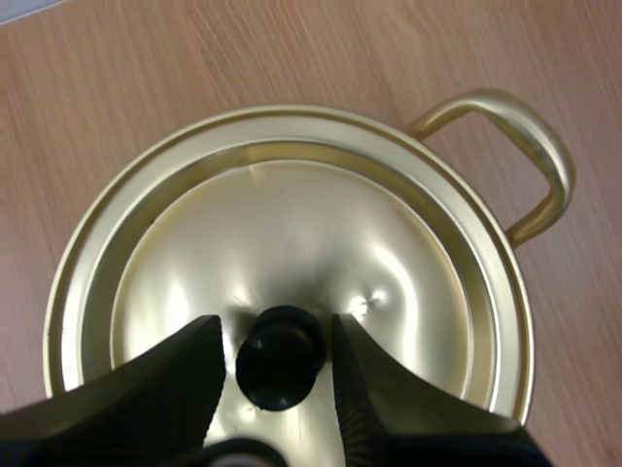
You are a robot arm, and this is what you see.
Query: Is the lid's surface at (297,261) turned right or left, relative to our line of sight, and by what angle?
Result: 6 degrees left.
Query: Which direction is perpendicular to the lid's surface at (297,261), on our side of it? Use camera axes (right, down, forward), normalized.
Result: x=-0.07, y=0.00, z=-1.00
